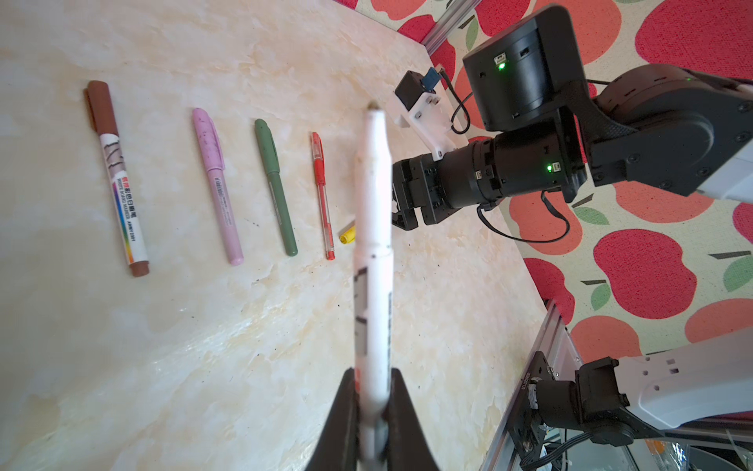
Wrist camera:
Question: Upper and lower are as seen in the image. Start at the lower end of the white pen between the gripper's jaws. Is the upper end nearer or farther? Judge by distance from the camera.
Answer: nearer

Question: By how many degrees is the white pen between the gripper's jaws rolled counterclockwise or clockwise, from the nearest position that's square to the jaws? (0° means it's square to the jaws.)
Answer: CW by 1 degree

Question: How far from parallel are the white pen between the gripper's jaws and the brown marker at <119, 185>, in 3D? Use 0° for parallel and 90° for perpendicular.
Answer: 32 degrees

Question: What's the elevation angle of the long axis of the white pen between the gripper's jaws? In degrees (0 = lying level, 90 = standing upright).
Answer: 32 degrees

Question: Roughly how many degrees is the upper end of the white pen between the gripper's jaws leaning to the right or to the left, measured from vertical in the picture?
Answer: right by 2 degrees

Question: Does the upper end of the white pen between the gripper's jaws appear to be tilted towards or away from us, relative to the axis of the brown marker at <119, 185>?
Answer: towards

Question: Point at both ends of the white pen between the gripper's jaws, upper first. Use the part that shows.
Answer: <378, 101> and <368, 469>

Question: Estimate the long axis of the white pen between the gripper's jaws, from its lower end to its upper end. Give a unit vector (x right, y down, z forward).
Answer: [0.03, -0.97, -0.26]

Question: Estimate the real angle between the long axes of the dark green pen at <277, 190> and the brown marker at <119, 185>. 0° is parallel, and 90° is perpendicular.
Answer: 5 degrees

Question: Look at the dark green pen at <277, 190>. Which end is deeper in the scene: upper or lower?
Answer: upper

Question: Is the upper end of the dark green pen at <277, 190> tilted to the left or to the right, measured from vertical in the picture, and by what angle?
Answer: left by 13 degrees

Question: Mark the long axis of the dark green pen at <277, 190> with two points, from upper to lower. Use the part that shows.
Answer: <259, 119> and <292, 256>

